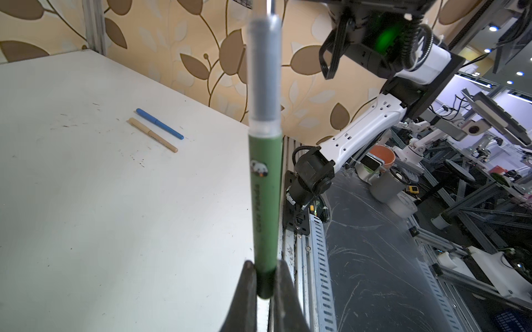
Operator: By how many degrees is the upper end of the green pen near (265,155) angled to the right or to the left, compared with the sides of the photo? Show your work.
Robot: Ends: upper (262,3); lower (268,298)
Result: Left by 1 degree
